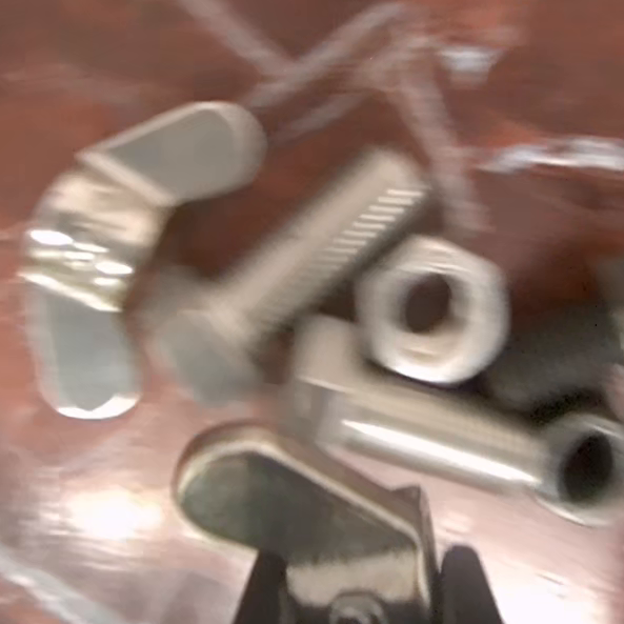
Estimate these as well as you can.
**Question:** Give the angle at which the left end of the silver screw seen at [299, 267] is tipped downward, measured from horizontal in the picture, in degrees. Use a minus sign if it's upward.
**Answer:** 40

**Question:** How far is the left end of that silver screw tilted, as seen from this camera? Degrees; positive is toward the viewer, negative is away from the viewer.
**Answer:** -2

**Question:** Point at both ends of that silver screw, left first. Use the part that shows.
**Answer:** [170, 375] and [419, 167]

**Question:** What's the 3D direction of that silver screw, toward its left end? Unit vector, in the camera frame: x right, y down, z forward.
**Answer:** [-0.79, 0.62, 0.06]

